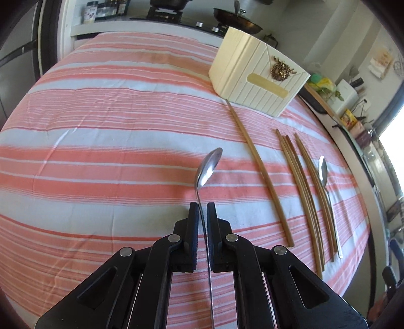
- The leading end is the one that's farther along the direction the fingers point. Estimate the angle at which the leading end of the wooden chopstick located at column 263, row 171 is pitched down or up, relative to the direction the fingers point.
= Up by 47°.
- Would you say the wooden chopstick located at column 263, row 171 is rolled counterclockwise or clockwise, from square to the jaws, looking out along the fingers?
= Counterclockwise.
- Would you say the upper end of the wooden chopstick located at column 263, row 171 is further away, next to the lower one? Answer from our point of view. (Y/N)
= Y
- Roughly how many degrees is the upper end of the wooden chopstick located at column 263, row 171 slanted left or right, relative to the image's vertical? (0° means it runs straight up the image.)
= Left by 24°.
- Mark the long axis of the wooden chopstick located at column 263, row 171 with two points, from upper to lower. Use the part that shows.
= column 225, row 99 and column 292, row 247
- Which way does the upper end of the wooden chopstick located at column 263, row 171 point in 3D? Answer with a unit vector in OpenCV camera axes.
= x=-0.26, y=-0.85, z=0.47
